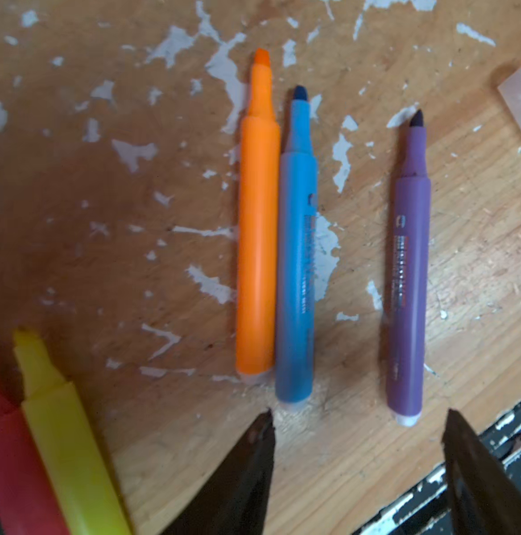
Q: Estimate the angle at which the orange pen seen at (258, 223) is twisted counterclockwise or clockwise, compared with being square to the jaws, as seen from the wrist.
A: 3 degrees clockwise
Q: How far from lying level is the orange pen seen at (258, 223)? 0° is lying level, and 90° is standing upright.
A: 1 degree
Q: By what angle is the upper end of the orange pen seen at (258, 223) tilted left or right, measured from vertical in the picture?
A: 1 degree right
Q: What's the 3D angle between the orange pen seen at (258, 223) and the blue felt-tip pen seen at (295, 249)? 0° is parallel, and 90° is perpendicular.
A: 0 degrees
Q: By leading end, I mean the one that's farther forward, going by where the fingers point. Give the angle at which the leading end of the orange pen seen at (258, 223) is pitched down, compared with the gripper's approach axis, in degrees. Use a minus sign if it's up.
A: -66
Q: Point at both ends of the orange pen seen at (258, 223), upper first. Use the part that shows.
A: (262, 49) and (254, 383)
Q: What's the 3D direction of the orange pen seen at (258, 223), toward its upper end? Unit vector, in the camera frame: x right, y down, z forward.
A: (0.02, -1.00, -0.09)
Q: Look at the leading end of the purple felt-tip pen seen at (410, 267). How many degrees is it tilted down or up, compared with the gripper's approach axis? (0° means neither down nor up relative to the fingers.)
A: 67 degrees up
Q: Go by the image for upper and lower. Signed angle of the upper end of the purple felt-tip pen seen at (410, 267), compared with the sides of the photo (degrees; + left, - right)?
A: -2
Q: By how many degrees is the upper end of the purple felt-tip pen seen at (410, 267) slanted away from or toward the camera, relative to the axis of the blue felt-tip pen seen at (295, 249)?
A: 1 degree toward
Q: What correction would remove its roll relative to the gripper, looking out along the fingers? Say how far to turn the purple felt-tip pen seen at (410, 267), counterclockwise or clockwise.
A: turn it 2 degrees counterclockwise
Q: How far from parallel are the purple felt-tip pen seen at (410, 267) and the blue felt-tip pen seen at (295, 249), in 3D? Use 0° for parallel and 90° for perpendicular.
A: 1 degree
